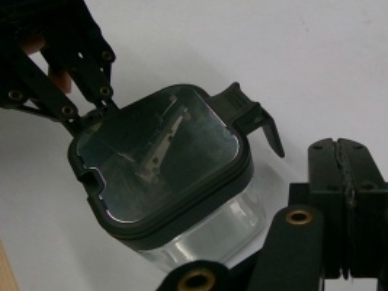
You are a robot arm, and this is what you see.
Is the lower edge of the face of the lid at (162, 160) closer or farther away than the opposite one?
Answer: closer
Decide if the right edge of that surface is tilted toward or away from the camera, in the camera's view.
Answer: toward
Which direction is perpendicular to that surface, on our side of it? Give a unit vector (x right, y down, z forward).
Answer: [-0.29, -0.57, -0.77]
